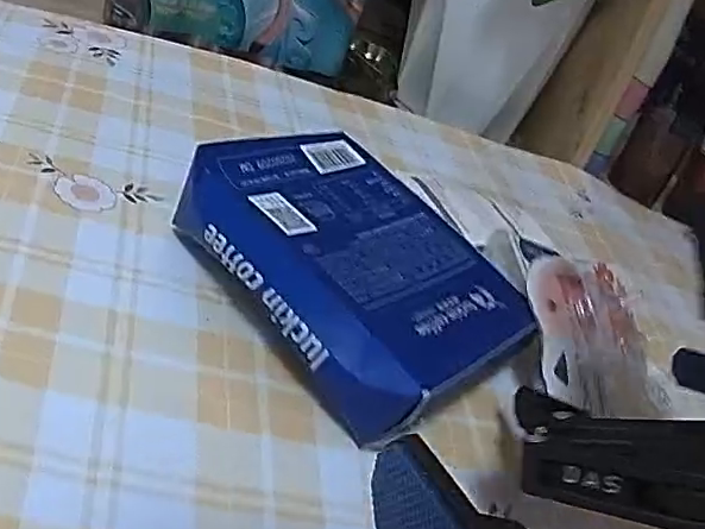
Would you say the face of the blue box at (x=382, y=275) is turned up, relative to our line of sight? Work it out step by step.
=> Normal (right, down, forward): x=0.41, y=-0.75, z=-0.52
Result: yes
